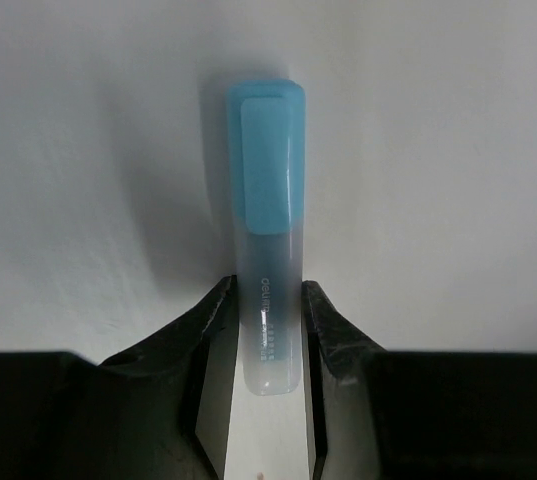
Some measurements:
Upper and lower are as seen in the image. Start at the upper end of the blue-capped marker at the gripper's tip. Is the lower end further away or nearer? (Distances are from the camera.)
further away
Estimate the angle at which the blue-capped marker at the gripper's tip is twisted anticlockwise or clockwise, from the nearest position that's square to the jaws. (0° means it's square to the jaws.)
0 degrees
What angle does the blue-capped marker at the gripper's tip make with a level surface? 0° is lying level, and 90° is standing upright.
1 degree
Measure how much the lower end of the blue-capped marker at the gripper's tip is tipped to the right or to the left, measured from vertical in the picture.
1 degree to the right
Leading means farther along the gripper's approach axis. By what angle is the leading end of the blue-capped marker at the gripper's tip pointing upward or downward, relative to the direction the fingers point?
65 degrees upward
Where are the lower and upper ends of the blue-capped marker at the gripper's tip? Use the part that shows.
(271, 394) and (265, 79)
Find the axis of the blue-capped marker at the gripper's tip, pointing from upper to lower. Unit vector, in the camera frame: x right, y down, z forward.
x=0.01, y=0.90, z=0.43
